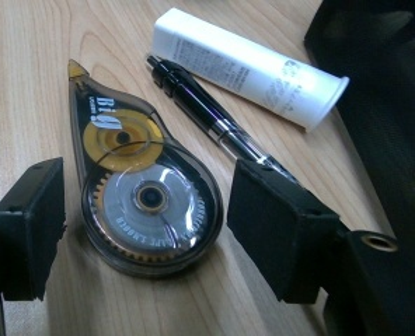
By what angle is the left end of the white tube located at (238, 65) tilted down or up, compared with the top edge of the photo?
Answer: 24° up.
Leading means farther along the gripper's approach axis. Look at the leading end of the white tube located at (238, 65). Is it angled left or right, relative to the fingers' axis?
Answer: Left.
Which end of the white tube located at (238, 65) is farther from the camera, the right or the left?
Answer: Left.
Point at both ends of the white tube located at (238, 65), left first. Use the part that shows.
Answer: (153, 28) and (332, 107)
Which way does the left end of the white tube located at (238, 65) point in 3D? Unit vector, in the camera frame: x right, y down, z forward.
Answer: (-0.86, -0.51, 0.08)
